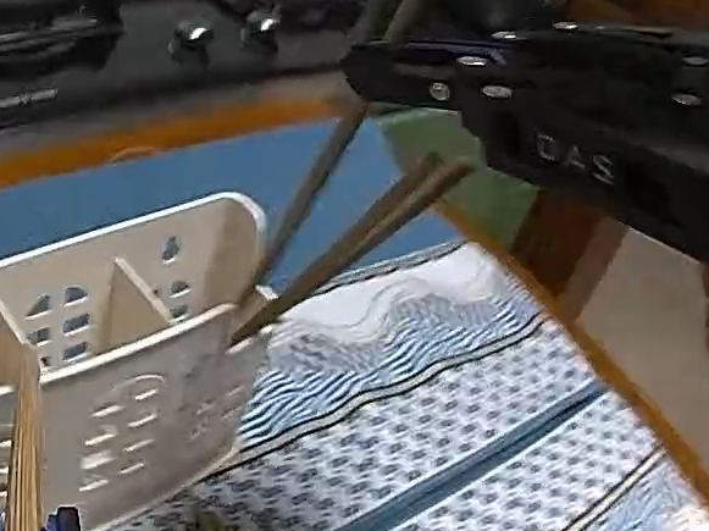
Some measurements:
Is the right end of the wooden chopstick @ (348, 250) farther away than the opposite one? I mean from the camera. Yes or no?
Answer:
No
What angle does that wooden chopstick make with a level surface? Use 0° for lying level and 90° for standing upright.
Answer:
63 degrees
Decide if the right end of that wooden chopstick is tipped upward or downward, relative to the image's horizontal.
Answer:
Up
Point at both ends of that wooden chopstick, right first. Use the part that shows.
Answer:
(464, 156) and (228, 343)
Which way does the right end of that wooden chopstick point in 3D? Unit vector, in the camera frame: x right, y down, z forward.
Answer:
(0.71, -0.53, -0.48)
